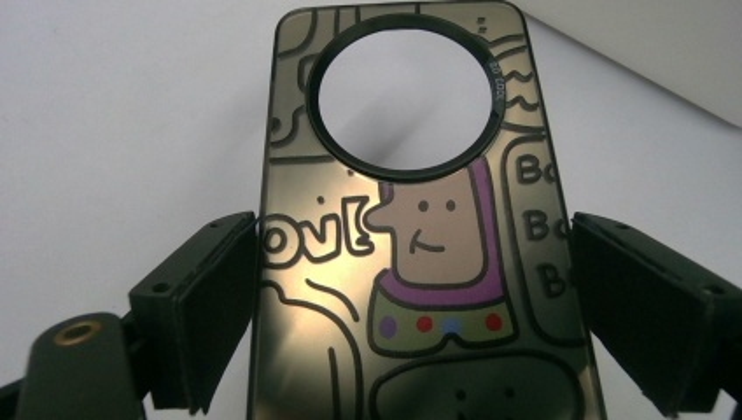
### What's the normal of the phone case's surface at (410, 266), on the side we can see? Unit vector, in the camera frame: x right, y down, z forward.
(-0.04, -0.33, -0.94)

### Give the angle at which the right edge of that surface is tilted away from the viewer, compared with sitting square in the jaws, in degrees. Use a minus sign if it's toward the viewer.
-2

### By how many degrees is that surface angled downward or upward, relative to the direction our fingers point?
up by 37 degrees

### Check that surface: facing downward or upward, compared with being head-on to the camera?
up

